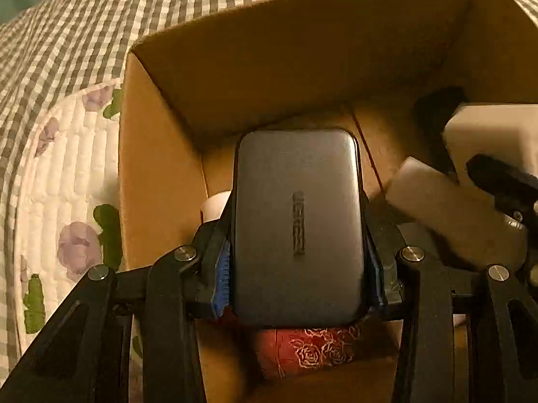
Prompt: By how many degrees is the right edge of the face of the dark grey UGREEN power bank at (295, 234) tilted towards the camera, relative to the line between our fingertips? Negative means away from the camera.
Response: 3

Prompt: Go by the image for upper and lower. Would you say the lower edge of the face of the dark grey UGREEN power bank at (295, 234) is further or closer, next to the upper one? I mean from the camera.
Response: closer

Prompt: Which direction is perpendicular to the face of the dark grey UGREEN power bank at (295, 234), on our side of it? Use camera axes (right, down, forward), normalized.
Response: x=-0.13, y=-0.27, z=-0.96

